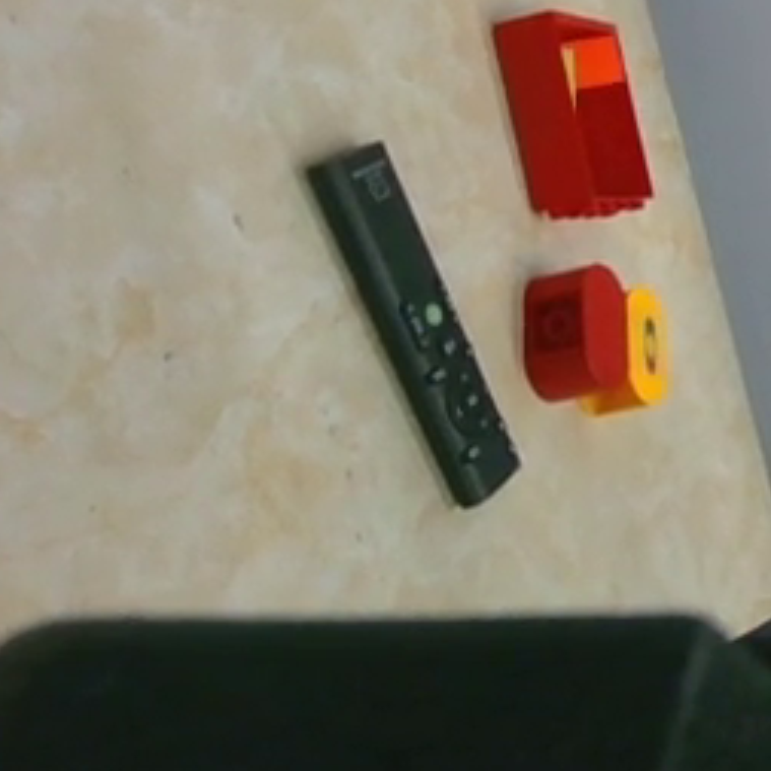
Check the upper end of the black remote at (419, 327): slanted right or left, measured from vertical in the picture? left
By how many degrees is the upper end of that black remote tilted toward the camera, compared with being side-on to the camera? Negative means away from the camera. 13
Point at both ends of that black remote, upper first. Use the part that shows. (341, 153) and (495, 496)
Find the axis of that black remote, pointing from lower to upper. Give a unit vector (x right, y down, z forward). x=-0.38, y=-0.89, z=-0.24
